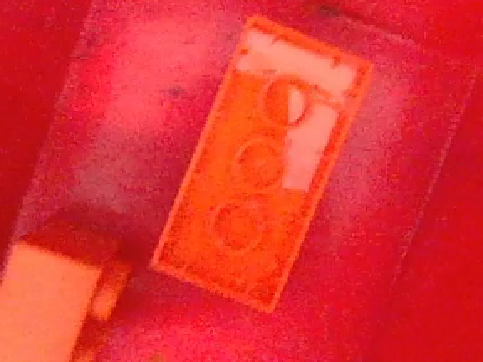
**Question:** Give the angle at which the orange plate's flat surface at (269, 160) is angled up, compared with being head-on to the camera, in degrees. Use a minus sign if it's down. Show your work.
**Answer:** Normal (right, down, forward): x=0.02, y=0.10, z=-0.99
Result: -4

